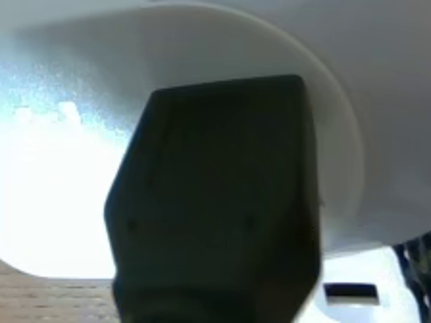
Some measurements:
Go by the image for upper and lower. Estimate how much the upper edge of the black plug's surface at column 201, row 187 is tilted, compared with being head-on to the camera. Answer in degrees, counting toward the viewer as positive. -56
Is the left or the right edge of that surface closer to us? right
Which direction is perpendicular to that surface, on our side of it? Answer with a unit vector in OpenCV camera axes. (-0.15, -0.84, -0.53)
